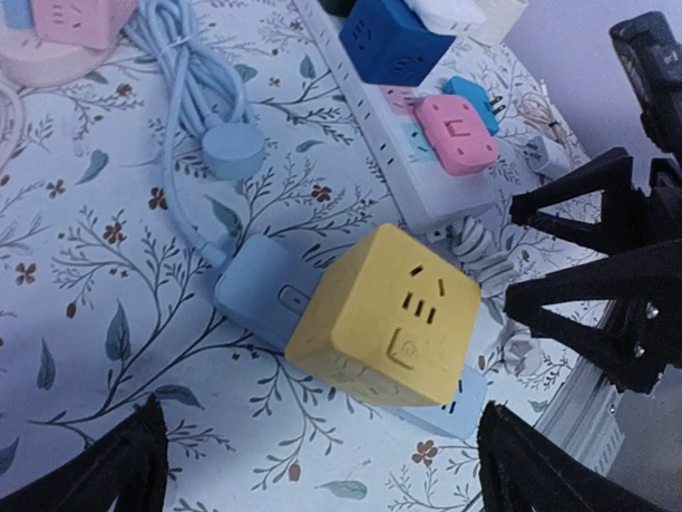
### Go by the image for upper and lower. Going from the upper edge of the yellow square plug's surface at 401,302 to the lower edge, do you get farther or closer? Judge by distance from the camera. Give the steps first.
Normal (right, down, forward): (0.40, -0.33, -0.85)
Result: Closer.

